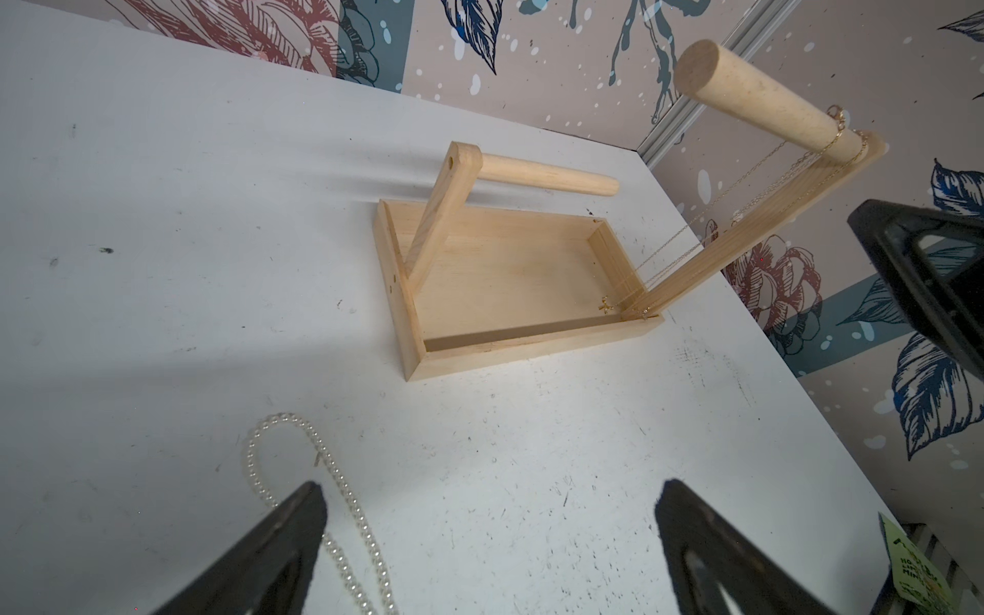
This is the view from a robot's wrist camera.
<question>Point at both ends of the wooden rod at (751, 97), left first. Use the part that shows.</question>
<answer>(680, 56) and (830, 142)</answer>
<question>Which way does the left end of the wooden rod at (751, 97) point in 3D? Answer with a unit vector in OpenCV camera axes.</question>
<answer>x=-0.84, y=0.07, z=-0.53</answer>
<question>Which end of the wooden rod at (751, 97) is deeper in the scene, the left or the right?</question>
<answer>right</answer>
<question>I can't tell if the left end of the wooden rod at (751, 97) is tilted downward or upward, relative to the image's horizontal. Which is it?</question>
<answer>up</answer>
